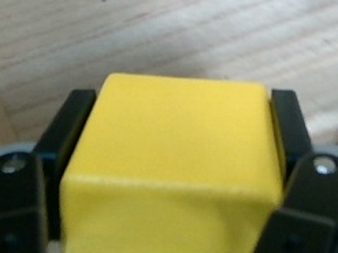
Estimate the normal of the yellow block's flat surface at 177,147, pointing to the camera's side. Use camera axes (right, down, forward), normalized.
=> [-0.02, -0.84, -0.55]
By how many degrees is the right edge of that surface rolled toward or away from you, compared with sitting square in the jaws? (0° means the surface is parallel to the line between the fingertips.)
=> Away from me by 2 degrees
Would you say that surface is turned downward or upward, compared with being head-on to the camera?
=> Upward
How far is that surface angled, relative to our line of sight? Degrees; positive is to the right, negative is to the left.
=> -1
